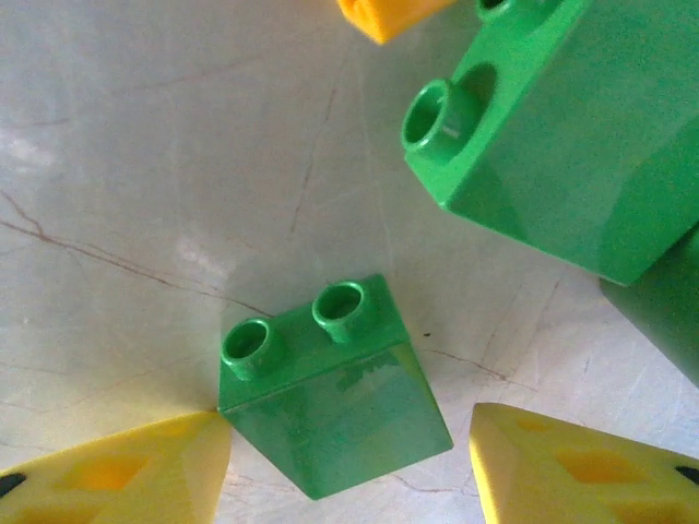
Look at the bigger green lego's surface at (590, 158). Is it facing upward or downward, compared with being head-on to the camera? Downward
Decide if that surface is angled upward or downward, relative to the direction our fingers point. Downward
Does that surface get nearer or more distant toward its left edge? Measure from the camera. Nearer
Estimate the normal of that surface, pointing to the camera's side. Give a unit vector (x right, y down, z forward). x=0.20, y=0.57, z=-0.79
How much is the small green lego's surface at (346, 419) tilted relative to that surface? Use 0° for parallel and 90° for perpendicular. 1 deg
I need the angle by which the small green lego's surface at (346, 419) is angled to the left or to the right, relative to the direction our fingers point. To the right by 10 deg
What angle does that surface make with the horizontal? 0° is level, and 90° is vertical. 1 deg
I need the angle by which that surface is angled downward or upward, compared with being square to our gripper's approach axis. Downward by 11 deg
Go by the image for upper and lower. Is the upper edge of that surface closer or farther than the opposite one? Closer
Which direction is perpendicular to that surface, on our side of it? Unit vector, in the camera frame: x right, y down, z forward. x=0.19, y=0.59, z=-0.79
